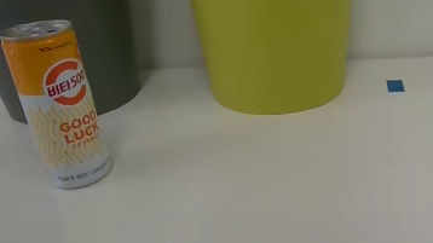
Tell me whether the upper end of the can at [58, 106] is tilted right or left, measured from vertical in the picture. Left.
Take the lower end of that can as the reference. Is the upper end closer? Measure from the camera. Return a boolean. True
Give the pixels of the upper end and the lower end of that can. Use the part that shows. [33, 22] and [81, 186]
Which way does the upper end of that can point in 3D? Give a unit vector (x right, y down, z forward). x=-0.10, y=-0.90, z=-0.43
